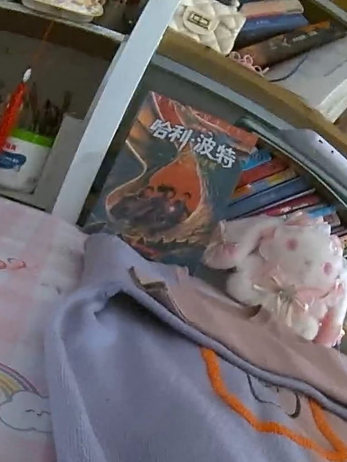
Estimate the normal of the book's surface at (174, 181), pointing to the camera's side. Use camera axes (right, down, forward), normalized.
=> (0.03, -0.12, -0.99)
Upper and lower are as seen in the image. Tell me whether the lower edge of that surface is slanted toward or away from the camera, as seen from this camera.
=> toward the camera
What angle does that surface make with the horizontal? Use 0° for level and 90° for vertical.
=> 75°
